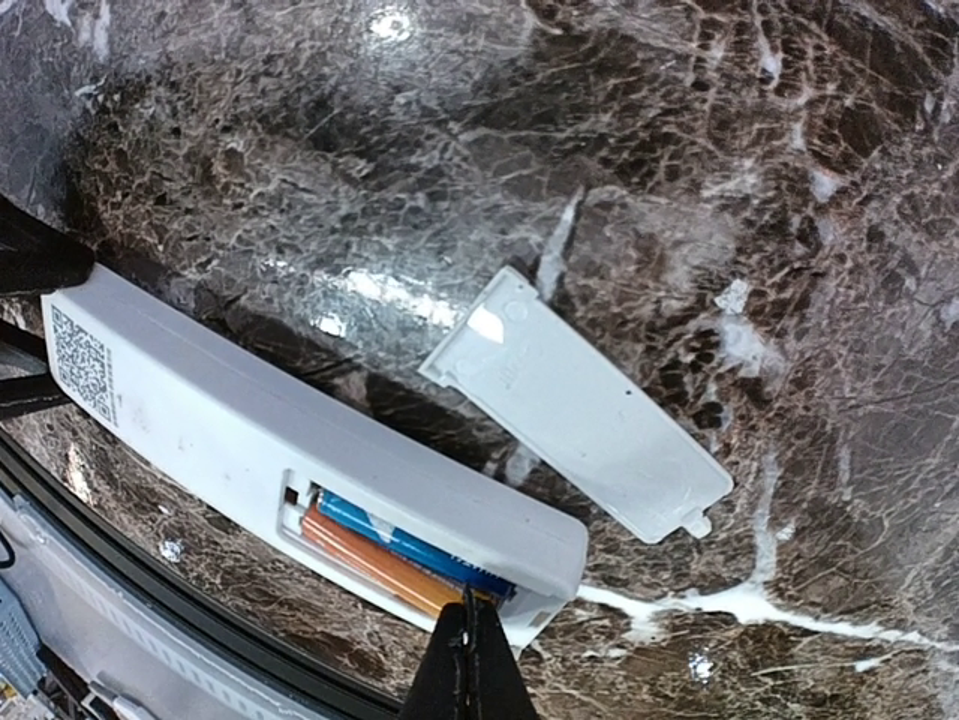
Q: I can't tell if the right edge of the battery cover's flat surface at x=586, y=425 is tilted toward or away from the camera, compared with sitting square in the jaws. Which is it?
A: Toward.
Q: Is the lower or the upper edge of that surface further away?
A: Lower.
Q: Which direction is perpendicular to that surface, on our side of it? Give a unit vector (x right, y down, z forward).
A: [-0.26, 0.39, -0.88]
